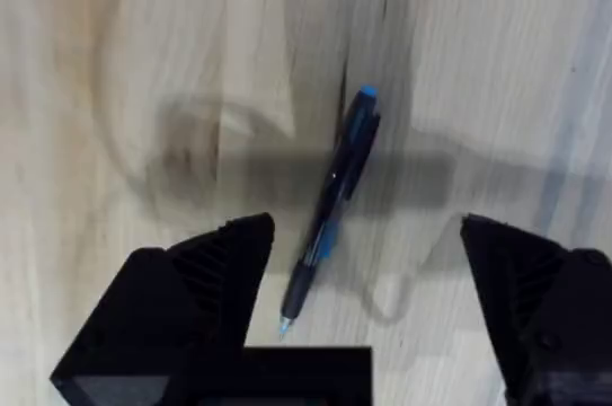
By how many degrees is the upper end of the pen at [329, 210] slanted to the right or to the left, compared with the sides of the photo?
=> 21 degrees to the right
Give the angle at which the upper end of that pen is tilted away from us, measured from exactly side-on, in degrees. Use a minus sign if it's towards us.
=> -22
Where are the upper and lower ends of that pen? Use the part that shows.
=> [377, 89] and [279, 337]
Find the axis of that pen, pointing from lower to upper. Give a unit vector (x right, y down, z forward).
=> (0.32, -0.88, -0.34)
